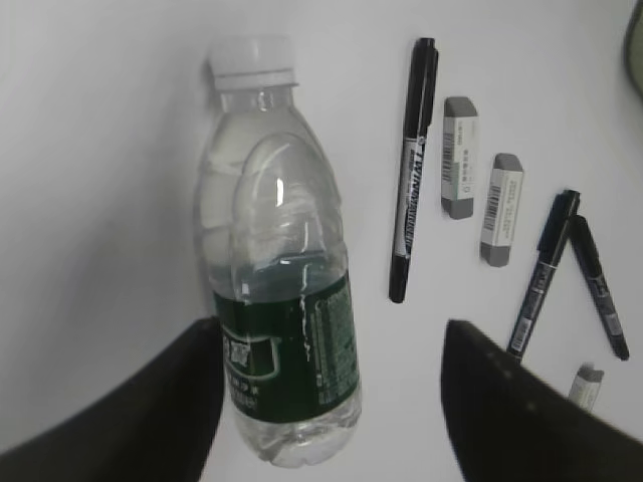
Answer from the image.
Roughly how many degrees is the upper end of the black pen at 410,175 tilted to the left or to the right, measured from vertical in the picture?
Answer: 7 degrees right
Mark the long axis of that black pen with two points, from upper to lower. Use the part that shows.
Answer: 427,38 and 395,302
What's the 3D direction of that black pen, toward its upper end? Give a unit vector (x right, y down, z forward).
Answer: [0.08, -0.96, -0.26]
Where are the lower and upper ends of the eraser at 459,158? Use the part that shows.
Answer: 456,218 and 462,96
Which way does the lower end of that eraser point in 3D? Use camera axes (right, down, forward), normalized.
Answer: [0.03, 0.95, 0.31]
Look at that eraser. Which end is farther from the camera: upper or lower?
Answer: Lower
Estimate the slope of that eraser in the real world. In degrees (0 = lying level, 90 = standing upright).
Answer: 0 degrees
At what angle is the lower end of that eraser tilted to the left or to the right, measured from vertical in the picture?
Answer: 3 degrees left
